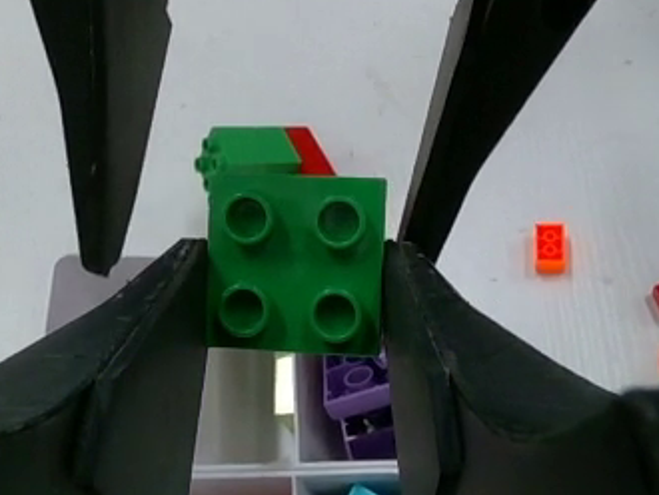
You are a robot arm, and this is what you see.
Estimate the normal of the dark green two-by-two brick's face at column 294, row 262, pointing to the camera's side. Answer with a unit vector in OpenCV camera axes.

[-0.06, 0.02, -1.00]

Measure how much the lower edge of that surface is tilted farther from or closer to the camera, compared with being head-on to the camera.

2° farther.

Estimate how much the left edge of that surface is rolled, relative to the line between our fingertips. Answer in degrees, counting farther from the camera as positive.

4

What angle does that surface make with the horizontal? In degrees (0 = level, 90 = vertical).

29°.

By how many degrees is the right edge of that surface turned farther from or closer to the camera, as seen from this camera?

6° closer.

